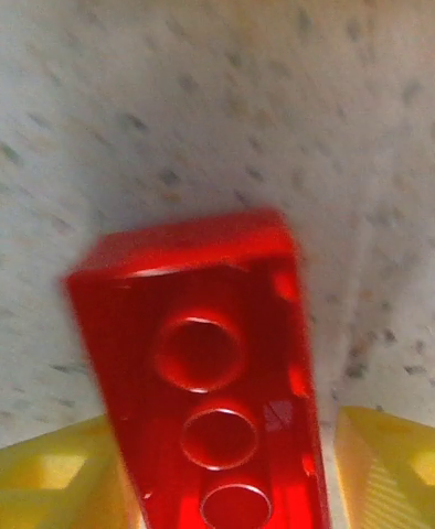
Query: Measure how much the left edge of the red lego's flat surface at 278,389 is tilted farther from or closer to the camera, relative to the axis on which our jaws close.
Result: Closer to the camera by 2 degrees
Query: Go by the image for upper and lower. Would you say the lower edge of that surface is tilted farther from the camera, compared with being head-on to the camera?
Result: Yep
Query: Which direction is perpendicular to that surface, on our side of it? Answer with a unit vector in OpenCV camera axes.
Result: x=-0.01, y=0.33, z=-0.94
